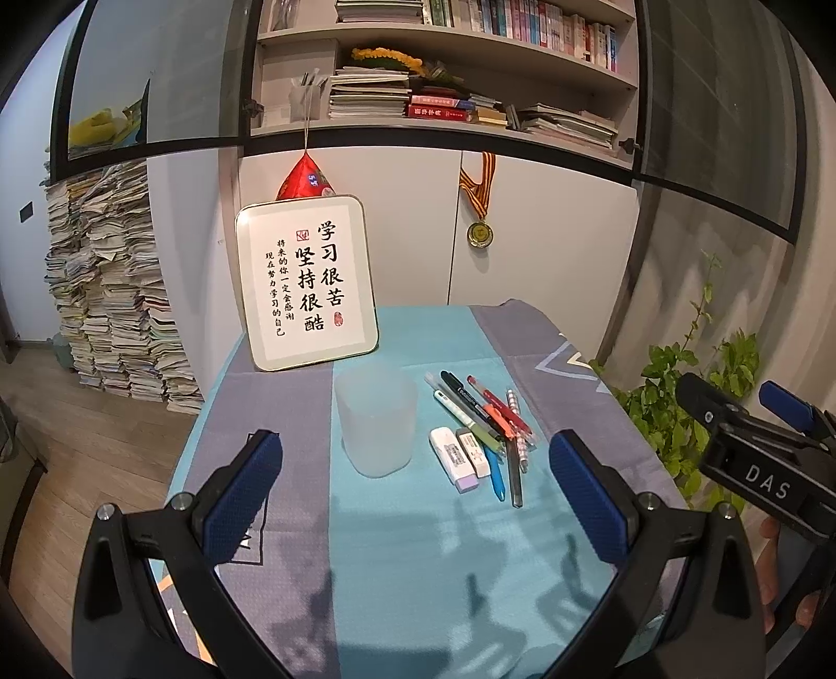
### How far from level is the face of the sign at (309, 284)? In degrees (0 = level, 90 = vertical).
65°

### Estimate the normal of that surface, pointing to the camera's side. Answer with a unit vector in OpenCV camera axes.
[0.39, 0.10, -0.92]

